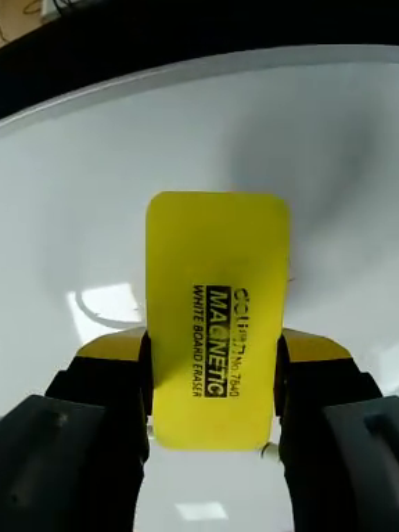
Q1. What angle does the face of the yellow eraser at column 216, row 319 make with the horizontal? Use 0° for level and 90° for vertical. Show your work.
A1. Normal (right, down, forward): x=-0.03, y=0.14, z=-0.99
Up: x=-0.04, y=0.22, z=-0.98
Result: 5 degrees

